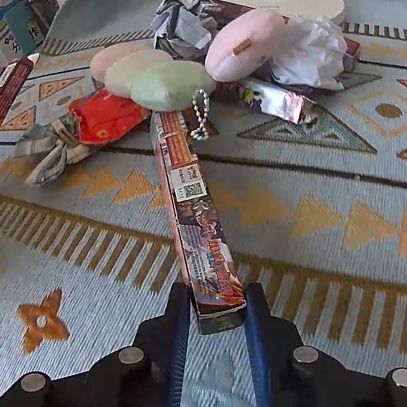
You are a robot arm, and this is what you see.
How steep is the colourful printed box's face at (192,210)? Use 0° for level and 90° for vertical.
6 degrees

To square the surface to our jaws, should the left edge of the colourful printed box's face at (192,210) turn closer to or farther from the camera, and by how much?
Turn it closer to the camera by 7 degrees

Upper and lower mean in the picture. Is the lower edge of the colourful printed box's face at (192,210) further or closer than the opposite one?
Closer

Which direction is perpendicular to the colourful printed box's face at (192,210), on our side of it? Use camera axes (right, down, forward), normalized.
(-0.15, -0.60, -0.79)

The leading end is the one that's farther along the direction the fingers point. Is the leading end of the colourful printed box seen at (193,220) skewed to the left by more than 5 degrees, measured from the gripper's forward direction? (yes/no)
Yes

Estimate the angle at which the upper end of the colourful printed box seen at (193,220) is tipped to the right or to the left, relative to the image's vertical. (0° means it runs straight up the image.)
To the left by 16 degrees

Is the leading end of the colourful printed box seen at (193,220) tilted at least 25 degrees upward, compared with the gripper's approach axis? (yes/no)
Yes

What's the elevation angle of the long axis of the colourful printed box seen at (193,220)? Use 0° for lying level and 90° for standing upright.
1 degree

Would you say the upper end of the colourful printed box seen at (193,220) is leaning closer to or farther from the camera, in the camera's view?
Farther from the camera

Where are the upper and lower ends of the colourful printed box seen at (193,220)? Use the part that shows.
(163,110) and (225,330)

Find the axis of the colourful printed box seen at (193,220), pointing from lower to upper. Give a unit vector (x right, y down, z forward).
(-0.24, -0.74, 0.62)

